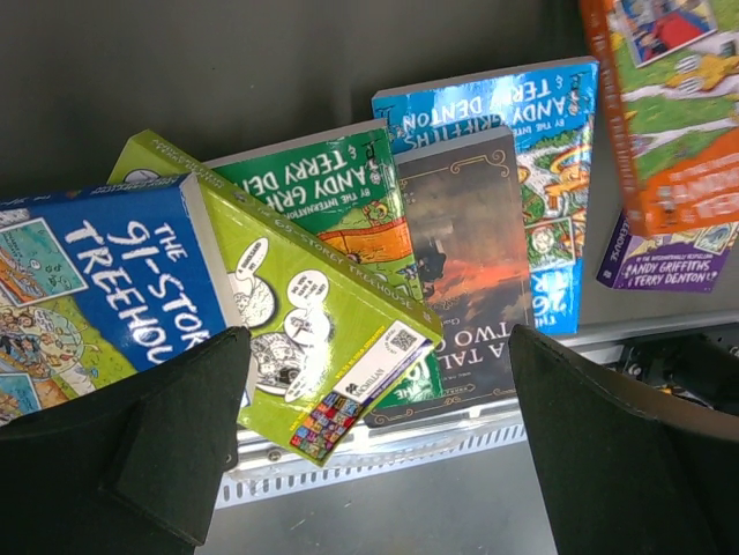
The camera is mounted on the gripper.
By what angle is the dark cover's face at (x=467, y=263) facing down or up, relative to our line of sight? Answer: 29° down
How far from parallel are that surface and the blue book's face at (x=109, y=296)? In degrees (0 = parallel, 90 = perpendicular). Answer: 2°
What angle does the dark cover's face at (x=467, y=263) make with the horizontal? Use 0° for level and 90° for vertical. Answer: 16°
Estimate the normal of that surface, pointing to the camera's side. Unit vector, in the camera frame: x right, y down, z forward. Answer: x=0.07, y=0.50, z=-0.87
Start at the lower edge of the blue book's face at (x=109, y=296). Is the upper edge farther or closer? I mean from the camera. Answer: closer
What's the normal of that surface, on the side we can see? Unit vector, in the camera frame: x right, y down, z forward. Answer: x=0.08, y=0.47, z=-0.88
